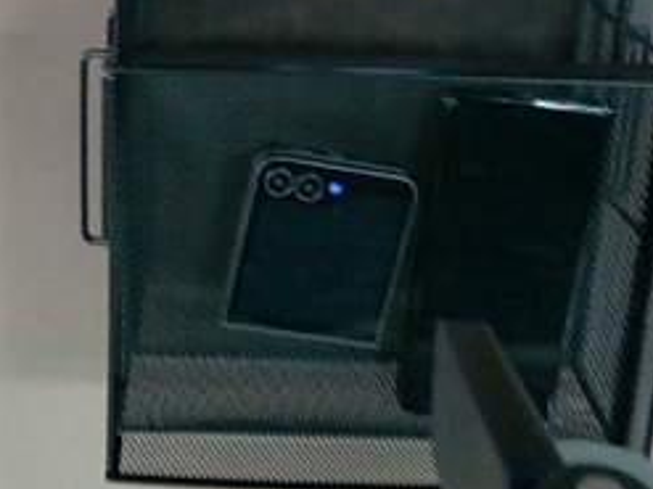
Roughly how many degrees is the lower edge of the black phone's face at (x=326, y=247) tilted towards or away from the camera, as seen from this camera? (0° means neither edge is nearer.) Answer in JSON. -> {"direction": "away", "degrees": 30}
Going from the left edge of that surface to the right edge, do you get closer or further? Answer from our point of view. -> further
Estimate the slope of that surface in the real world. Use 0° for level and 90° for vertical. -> 3°
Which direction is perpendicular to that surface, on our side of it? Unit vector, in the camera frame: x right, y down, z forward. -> [0.14, 0.49, -0.86]
